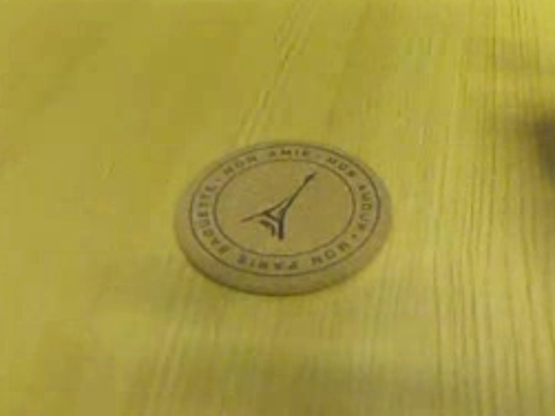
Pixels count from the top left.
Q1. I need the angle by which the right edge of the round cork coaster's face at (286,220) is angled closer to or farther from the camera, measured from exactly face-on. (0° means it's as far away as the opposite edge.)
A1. Closer to the camera by 5 deg.

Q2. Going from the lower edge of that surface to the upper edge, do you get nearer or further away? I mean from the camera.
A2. Further away.

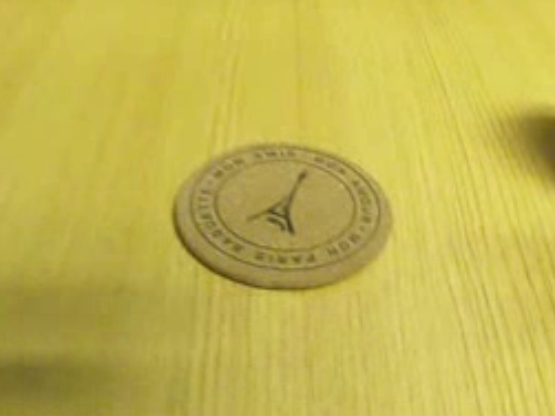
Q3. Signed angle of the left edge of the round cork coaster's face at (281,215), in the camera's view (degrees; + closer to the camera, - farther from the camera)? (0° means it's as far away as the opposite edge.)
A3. 7

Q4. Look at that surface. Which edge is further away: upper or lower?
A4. The upper edge.

